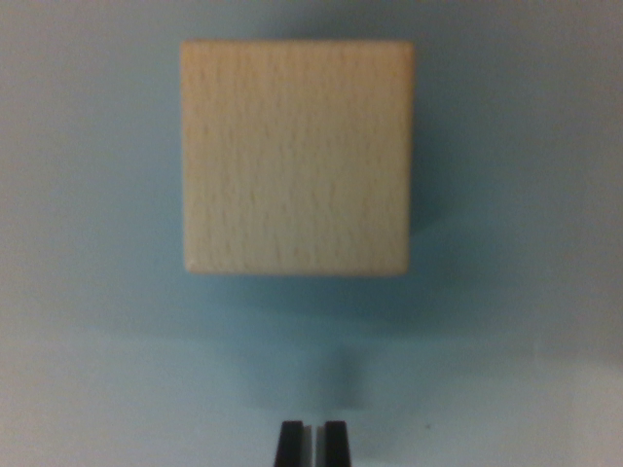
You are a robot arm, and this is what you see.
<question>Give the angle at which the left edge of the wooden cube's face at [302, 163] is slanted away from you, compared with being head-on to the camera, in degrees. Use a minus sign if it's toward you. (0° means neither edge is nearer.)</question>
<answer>2</answer>
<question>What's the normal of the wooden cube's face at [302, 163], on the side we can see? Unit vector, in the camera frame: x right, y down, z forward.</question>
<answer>x=-0.02, y=0.09, z=-1.00</answer>
